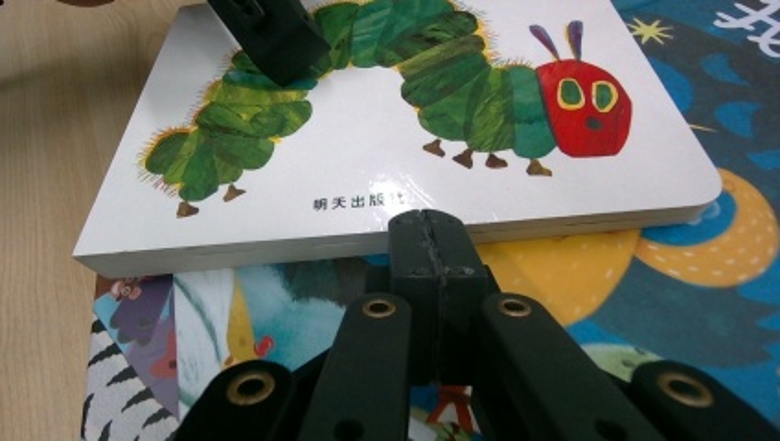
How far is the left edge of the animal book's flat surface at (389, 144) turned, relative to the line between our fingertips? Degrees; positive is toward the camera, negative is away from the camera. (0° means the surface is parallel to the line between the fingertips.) -6
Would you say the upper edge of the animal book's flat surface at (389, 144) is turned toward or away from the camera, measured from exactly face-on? Away.
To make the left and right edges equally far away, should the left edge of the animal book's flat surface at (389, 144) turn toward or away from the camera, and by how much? Turn it 8 degrees toward the camera.
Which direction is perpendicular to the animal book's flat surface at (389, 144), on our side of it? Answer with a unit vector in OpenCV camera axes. x=-0.10, y=-0.50, z=-0.86
